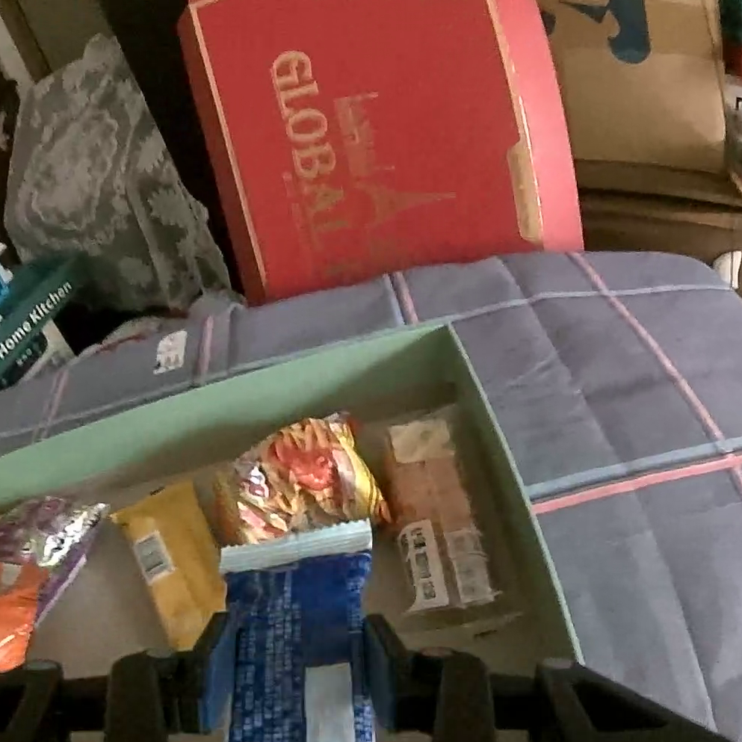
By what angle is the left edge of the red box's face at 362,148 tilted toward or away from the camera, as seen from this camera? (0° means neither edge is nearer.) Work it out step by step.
Normal (right, down, forward): (-0.18, 0.36, -0.91)
Result: 10 degrees away
